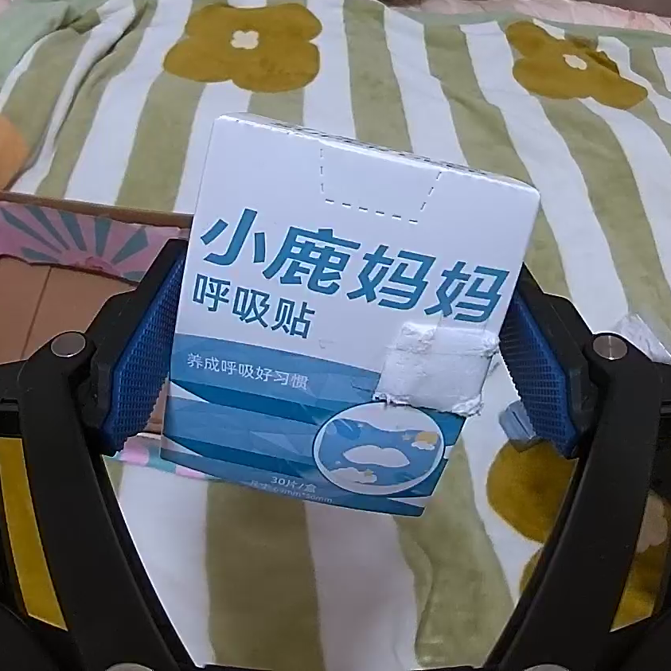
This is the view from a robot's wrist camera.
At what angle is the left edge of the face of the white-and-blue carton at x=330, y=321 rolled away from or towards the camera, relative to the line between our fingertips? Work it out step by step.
Normal (right, down, forward): (-0.06, 0.40, -0.92)
Line between the fingertips: (1.00, 0.00, 0.00)
Result: away by 4 degrees
